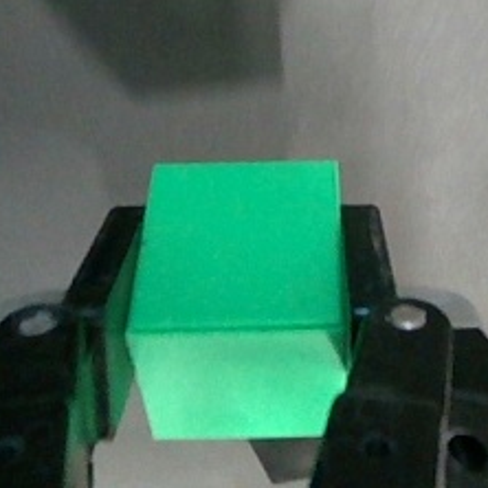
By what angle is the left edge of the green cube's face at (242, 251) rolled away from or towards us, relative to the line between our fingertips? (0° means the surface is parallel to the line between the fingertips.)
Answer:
Towards us by 2 degrees.
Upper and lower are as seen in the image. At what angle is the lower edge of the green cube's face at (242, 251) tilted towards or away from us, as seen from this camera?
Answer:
Towards us by 38 degrees.
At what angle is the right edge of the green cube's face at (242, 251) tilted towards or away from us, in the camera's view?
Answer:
Towards us by 2 degrees.
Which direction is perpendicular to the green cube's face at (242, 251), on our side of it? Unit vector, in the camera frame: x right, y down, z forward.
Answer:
x=-0.03, y=-0.62, z=-0.78
